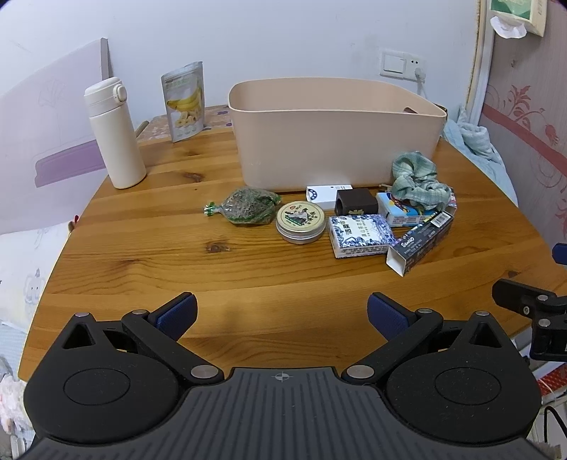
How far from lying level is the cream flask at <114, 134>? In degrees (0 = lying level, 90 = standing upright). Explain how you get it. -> Ends: lower <130, 187>; upper <102, 80>
Axis, upper to lower (right, down, forward): (-0.03, 0.72, 0.69)
Up: (-0.02, -0.73, -0.68)
Result: 87 deg.
